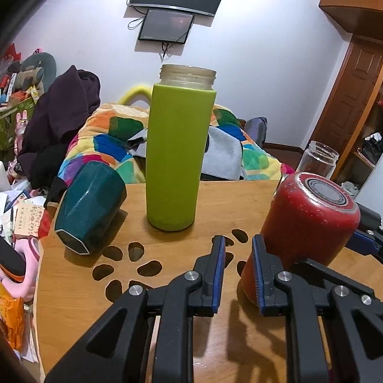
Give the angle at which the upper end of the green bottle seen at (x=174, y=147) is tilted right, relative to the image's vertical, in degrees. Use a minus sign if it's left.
4
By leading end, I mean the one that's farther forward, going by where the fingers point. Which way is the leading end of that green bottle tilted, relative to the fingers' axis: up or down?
down
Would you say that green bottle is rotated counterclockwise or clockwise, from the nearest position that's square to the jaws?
clockwise
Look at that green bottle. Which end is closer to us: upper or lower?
upper
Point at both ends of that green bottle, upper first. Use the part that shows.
(x=185, y=65) and (x=173, y=231)
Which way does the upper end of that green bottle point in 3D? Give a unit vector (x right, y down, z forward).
(0.07, -0.82, -0.57)
